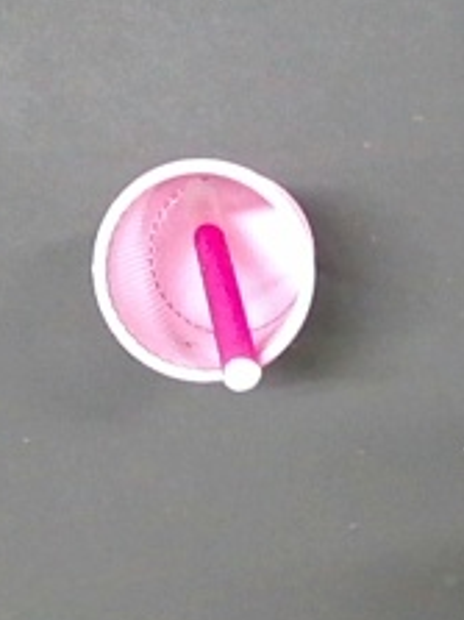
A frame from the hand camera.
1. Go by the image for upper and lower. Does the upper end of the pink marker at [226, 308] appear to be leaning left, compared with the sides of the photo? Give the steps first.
Ends: upper [205, 223]; lower [247, 390]
Result: Yes.
